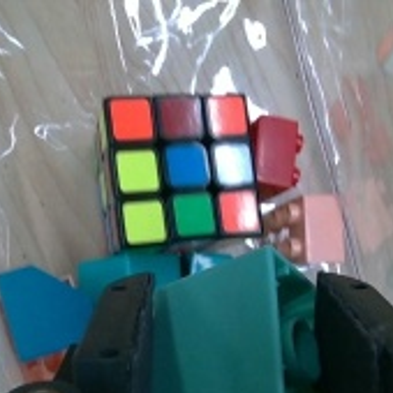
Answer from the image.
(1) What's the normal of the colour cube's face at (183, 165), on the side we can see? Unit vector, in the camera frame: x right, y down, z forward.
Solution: x=0.25, y=-0.19, z=-0.95
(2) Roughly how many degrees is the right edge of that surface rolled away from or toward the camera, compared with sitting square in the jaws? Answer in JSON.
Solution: {"direction": "away", "degrees": 14}
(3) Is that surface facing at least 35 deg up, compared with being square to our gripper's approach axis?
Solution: No.
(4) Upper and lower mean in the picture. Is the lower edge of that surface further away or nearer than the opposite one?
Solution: Nearer.
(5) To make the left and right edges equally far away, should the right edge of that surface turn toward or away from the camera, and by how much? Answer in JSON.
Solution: {"turn": "toward", "degrees": 14}
